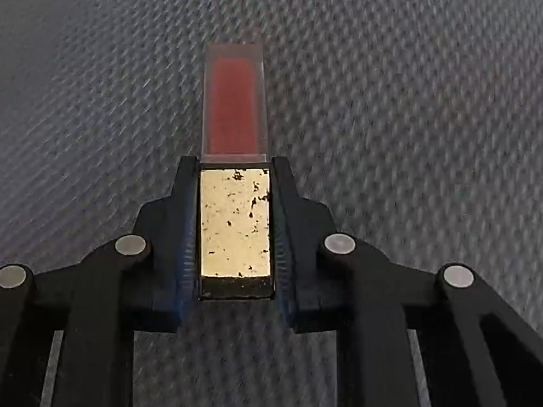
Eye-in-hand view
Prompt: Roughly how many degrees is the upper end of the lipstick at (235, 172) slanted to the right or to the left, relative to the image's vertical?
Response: 0°

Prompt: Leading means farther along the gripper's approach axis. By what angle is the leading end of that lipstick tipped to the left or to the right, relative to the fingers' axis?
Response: 0°

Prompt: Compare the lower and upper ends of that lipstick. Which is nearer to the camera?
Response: the lower end

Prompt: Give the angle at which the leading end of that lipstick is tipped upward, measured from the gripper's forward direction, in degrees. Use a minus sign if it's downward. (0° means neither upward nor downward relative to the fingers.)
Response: 35

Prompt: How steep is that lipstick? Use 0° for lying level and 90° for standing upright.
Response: 8°

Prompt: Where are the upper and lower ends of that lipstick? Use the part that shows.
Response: (234, 44) and (236, 298)

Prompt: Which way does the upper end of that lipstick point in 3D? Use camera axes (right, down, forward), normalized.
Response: (-0.05, -0.94, 0.34)

